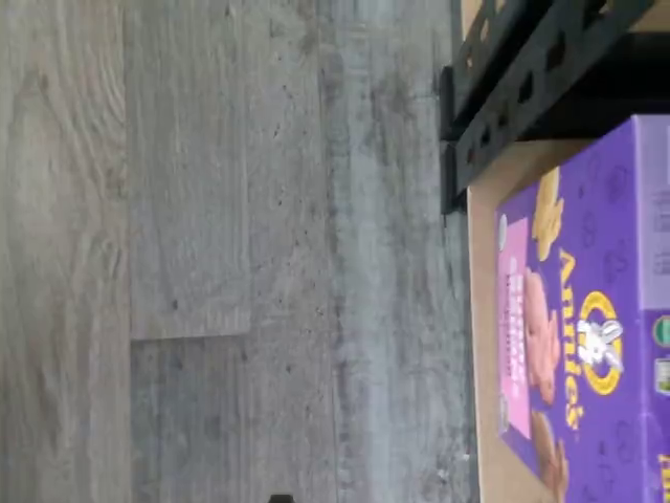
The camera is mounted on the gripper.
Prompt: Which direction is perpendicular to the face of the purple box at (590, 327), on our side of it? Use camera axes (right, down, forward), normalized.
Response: x=-1.00, y=0.01, z=0.02

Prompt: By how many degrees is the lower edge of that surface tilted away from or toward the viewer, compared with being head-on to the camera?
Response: Away from the viewer by 4 degrees

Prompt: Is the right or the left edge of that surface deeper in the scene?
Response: The left edge

